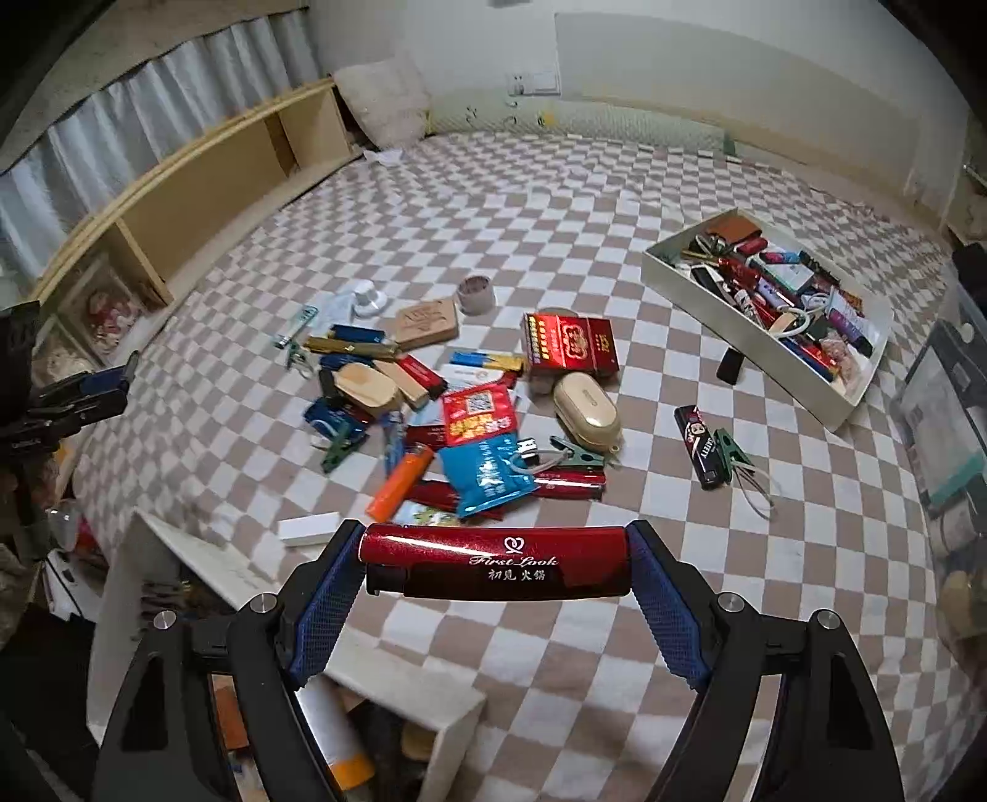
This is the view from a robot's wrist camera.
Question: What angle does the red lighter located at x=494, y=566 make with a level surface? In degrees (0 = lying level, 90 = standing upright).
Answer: 12°

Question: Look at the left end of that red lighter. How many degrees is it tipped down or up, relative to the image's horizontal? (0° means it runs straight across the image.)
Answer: up by 1°

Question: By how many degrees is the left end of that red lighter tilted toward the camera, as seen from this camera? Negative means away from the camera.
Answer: 5

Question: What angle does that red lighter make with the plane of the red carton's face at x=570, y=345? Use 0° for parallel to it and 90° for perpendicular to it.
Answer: 5°

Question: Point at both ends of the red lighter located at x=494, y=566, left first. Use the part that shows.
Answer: x=358, y=558 and x=630, y=561

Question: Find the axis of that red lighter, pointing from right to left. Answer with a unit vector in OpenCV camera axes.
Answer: (-1.00, -0.04, -0.06)

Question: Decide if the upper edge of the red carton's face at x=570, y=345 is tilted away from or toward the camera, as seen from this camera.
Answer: away

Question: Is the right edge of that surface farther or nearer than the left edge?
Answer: farther

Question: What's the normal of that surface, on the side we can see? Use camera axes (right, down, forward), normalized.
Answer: (0.17, -0.30, -0.94)

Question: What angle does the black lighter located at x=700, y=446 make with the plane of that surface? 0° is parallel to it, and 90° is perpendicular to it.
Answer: 23°

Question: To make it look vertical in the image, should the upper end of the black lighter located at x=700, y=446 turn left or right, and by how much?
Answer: turn it right by 24°

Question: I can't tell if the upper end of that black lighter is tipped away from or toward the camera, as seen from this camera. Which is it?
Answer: away

